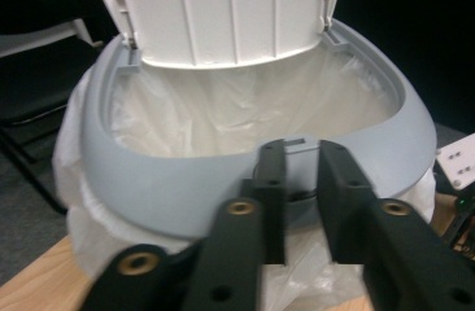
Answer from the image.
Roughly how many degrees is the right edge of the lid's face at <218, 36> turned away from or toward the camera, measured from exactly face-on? Away by 7 degrees
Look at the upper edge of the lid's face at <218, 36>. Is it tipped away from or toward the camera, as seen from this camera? Toward
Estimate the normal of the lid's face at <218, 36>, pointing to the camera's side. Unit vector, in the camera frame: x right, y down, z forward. [0.18, 0.60, -0.78]
